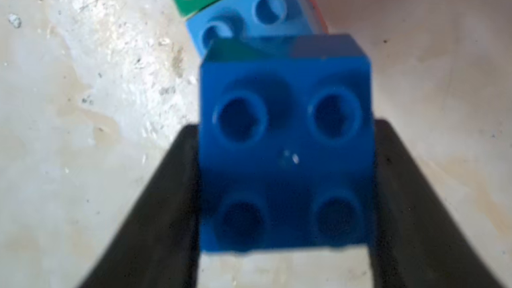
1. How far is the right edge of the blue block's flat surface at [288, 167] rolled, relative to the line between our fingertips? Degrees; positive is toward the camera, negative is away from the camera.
-2
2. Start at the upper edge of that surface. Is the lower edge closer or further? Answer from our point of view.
further
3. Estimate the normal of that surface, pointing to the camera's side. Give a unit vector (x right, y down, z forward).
x=-0.02, y=0.32, z=-0.95
